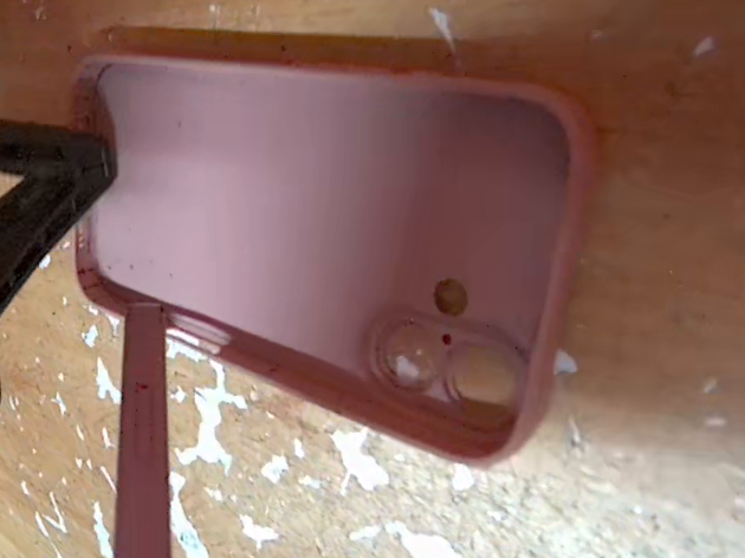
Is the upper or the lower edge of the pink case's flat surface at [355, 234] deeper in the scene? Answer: Lower.
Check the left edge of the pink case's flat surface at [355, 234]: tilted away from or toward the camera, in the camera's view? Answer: Away.
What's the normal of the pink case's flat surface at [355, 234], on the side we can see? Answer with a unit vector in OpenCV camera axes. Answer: (-0.52, 0.18, -0.84)
